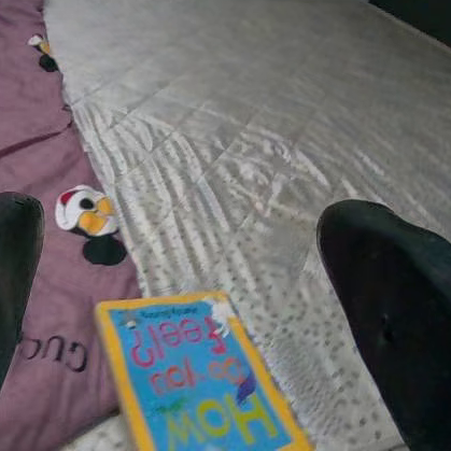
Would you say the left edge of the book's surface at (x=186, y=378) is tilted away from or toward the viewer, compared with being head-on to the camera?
Toward the viewer.
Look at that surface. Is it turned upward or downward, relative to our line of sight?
Upward.
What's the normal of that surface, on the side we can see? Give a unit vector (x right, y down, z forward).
(0.43, -0.72, -0.54)
